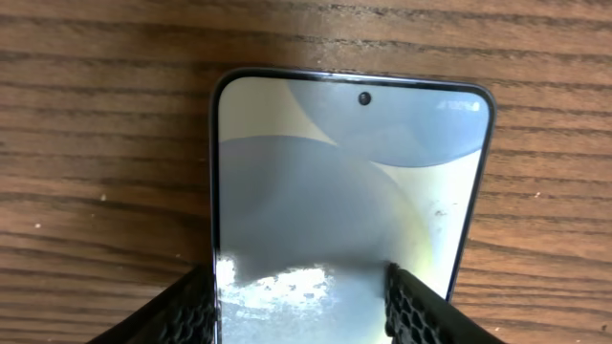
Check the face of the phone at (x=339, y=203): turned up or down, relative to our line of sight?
Down.

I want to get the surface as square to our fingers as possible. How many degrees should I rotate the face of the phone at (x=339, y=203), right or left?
Turn it 7 degrees left.

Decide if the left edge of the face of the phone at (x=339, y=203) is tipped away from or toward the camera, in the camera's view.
Toward.

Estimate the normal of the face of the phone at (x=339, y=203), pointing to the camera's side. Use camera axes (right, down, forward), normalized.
(0.12, 0.29, -0.95)

